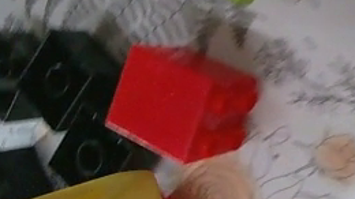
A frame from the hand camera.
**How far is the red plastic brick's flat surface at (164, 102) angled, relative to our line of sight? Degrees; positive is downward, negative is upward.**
3

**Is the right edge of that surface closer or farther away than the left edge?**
Closer.

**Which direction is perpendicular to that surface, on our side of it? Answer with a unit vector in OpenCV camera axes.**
(-0.60, 0.03, -0.80)

